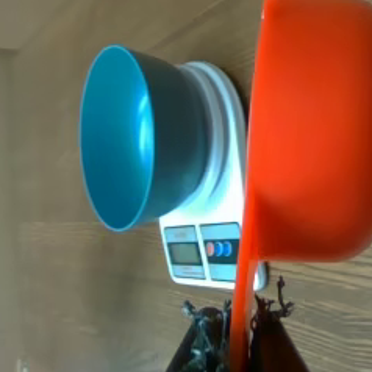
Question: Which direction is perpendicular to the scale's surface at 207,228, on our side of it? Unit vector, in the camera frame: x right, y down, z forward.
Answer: [-0.84, 0.15, -0.53]

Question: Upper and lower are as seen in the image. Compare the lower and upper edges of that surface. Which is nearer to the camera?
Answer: The upper edge

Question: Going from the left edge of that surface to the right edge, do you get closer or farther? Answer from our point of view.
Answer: Closer

